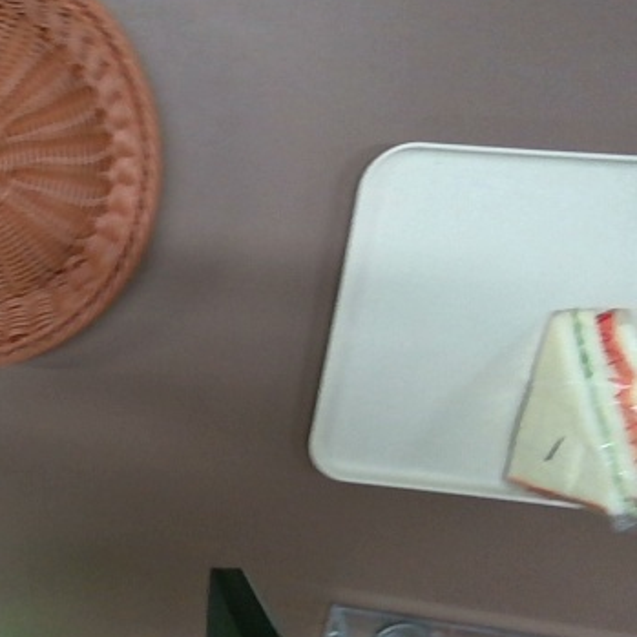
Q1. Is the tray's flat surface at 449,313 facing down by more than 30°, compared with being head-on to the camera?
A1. No.

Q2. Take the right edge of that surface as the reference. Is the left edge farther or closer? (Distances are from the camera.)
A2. Closer.

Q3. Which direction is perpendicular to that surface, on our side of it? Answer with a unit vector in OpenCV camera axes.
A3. x=0.18, y=0.30, z=-0.94

